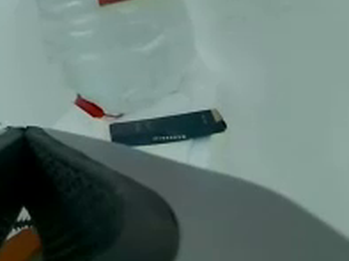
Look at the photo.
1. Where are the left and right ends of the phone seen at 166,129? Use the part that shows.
110,135 and 225,120
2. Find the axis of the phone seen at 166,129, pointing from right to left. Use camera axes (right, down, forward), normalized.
[-0.99, 0.13, -0.04]
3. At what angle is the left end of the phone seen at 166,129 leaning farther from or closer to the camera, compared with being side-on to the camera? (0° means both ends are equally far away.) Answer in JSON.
{"direction": "closer", "degrees": 1}
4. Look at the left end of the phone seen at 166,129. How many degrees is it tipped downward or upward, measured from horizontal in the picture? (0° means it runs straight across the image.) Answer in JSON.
{"direction": "down", "degrees": 7}
